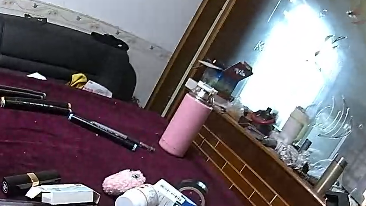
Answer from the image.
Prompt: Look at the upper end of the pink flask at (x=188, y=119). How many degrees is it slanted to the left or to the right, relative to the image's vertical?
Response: 29° to the right

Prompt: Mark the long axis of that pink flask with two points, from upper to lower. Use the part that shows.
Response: (x=207, y=85) and (x=169, y=153)

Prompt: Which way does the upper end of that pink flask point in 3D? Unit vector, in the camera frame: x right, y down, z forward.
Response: x=0.48, y=-0.88, z=0.01

